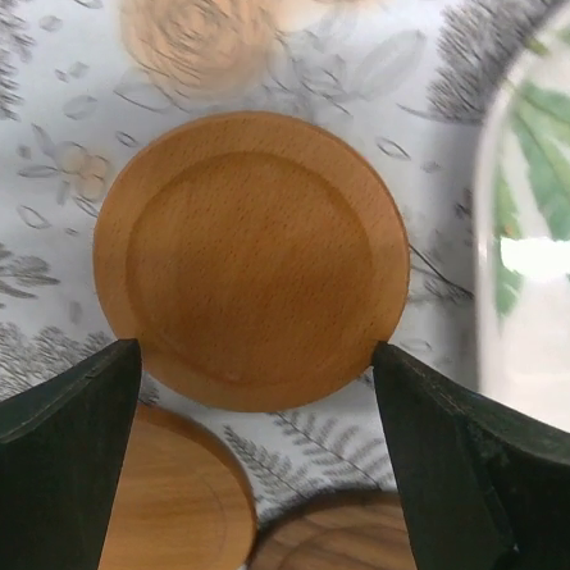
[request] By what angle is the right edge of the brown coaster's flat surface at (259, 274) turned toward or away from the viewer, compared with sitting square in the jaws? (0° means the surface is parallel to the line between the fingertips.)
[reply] 6° toward
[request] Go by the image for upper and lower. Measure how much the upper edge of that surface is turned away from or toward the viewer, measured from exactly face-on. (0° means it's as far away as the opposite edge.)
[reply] 19° toward
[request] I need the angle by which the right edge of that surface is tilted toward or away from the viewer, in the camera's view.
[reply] 7° toward
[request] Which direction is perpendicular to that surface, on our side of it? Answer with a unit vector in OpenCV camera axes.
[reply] x=-0.07, y=0.35, z=-0.94
